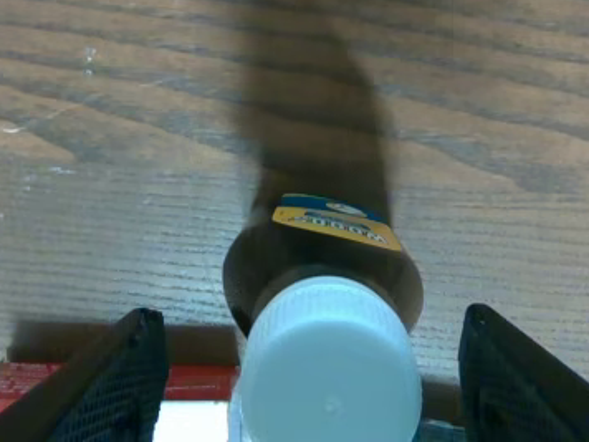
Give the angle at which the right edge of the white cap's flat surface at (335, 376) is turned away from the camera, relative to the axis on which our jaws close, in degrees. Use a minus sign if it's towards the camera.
4
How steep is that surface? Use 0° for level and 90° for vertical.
14 degrees
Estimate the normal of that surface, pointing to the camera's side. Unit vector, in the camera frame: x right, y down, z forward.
x=0.06, y=-0.04, z=-1.00
